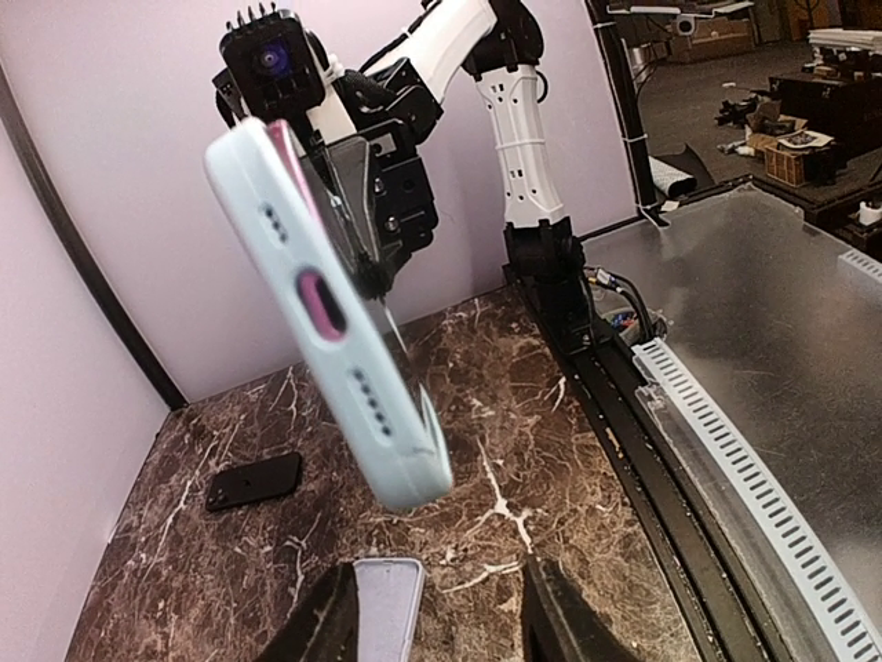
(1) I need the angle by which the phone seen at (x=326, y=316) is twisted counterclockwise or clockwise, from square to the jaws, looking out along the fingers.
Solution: Counterclockwise by 26 degrees
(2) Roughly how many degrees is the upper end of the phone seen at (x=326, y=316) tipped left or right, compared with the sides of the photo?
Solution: Left by 27 degrees
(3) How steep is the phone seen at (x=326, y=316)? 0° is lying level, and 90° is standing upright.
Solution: 65 degrees
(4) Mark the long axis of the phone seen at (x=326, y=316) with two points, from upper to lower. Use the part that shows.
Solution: (x=236, y=123) and (x=426, y=504)
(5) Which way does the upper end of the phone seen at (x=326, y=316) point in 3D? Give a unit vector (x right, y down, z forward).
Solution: [-0.44, -0.89, -0.09]
